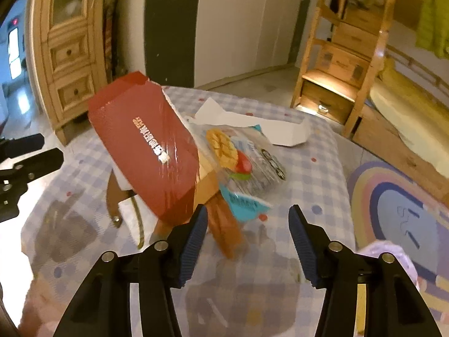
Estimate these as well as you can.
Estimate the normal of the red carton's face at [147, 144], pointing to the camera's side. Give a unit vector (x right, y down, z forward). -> [0.23, -0.16, -0.96]
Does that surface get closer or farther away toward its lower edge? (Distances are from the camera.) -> closer
